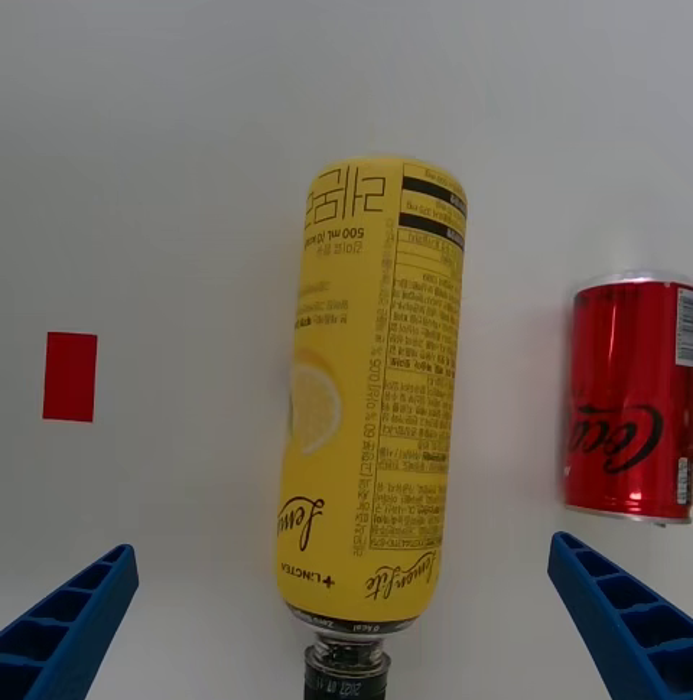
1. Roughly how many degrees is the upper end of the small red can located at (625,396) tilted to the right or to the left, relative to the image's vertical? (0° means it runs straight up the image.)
3 degrees to the right
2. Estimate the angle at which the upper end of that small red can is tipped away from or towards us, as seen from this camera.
6 degrees away from us
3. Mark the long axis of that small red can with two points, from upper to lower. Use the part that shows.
(630,273) and (620,519)
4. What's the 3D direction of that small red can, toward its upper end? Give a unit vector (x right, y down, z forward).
(0.08, -0.99, 0.15)
